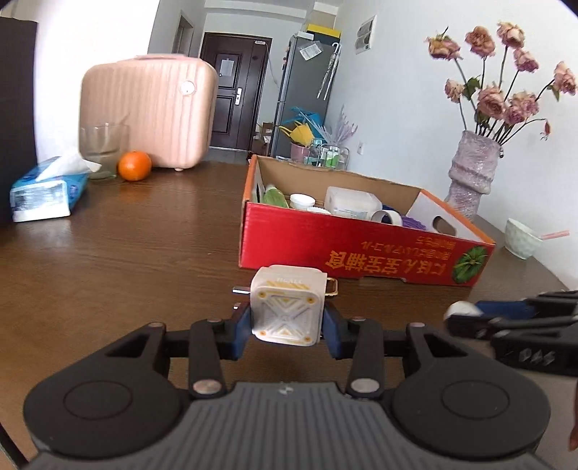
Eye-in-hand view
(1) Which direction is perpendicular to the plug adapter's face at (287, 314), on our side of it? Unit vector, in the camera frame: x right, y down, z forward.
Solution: (-0.07, 0.14, -0.99)
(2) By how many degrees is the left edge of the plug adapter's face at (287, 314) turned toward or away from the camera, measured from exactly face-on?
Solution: 5 degrees away
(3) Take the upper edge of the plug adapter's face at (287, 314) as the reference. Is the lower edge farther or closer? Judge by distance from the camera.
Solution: farther
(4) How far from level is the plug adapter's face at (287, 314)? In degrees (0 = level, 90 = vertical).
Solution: 72 degrees
